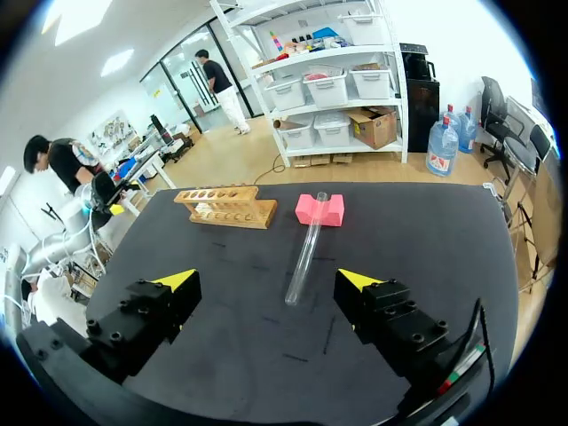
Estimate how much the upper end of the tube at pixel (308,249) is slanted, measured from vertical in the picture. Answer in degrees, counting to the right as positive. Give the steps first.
Ends: upper (323,192); lower (290,305)
Result: 16
